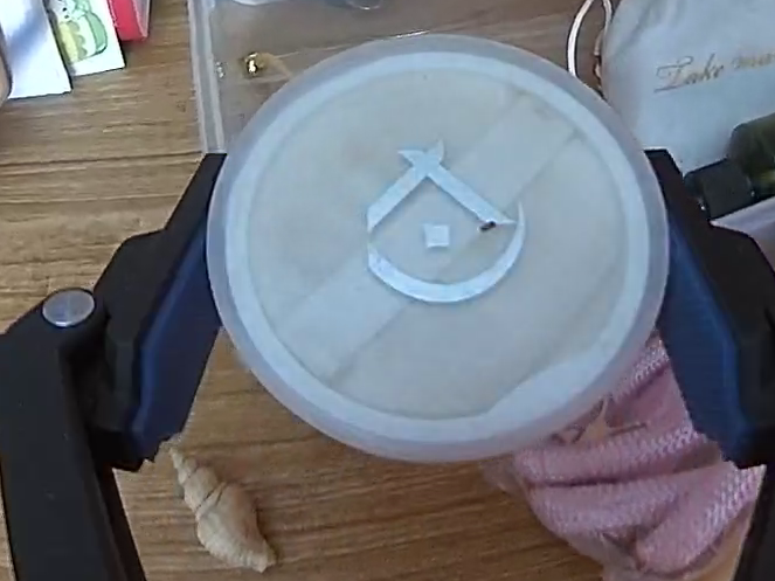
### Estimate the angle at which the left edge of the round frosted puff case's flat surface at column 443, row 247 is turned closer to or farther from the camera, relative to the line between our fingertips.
Closer to the camera by 1°.

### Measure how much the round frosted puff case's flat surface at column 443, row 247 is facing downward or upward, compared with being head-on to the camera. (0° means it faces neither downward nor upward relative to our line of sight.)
Upward by 15°.

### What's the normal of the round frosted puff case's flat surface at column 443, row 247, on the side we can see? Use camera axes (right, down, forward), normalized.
[-0.04, -0.21, -0.98]

